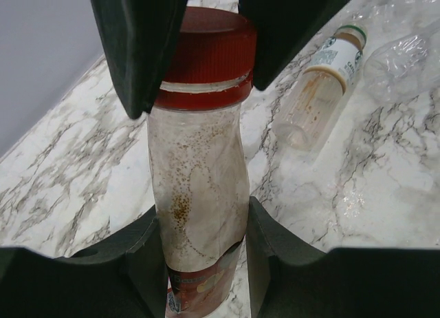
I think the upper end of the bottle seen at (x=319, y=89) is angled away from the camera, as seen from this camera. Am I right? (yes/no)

Yes.

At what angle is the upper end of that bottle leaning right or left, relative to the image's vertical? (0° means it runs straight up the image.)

Right by 30°.

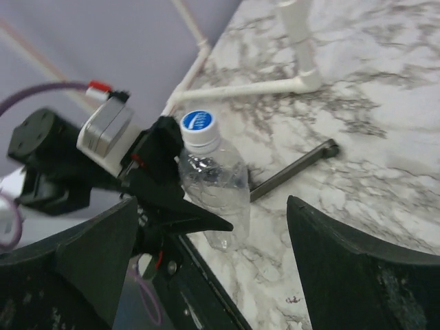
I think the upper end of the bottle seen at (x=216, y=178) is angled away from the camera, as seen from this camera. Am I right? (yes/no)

No.

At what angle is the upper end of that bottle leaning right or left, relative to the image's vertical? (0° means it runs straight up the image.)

Left by 23°.

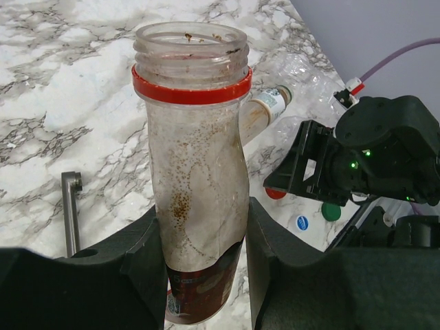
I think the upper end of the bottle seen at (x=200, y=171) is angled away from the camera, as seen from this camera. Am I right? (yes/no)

No.

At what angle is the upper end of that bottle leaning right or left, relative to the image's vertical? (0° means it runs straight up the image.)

Left by 2°.

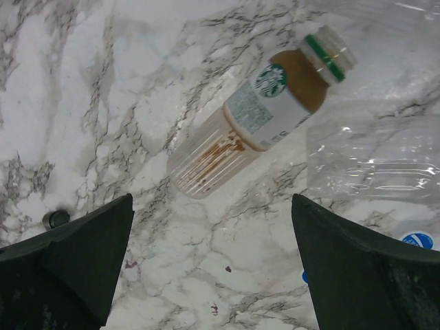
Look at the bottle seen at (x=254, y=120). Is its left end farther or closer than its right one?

Farther.

